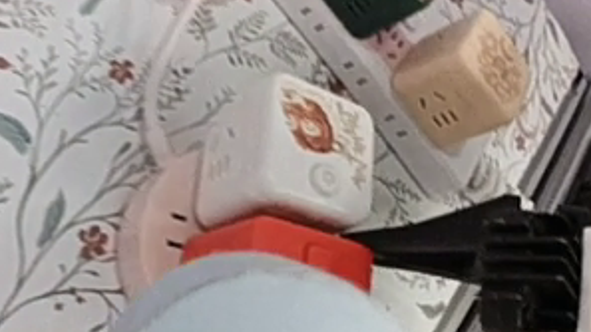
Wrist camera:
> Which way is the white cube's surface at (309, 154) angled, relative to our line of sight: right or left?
right
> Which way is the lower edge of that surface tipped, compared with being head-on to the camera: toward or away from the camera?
toward
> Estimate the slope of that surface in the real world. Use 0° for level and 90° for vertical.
3°
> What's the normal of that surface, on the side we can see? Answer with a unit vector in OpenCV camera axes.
(0.57, -0.28, -0.77)
